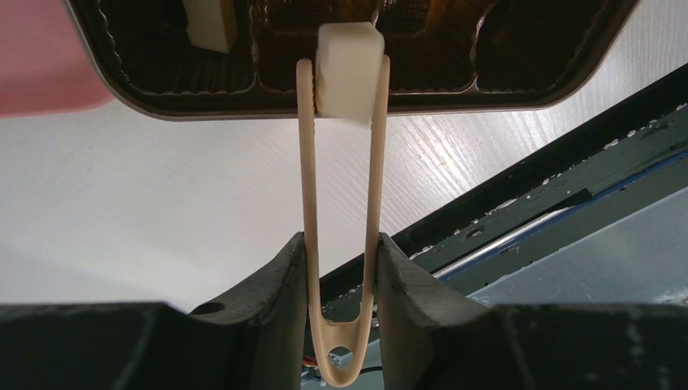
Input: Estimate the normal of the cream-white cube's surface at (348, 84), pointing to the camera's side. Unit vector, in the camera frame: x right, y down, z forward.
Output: x=0.01, y=0.68, z=-0.73
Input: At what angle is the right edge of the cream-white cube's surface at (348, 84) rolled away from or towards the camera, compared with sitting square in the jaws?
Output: 0 deg
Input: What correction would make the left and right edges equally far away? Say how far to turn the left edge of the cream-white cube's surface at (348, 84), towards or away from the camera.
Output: Turn it 1 deg away from the camera
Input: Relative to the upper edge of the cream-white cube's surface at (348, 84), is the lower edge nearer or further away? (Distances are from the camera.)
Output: Further away
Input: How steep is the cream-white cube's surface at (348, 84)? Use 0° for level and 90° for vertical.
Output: 11 deg
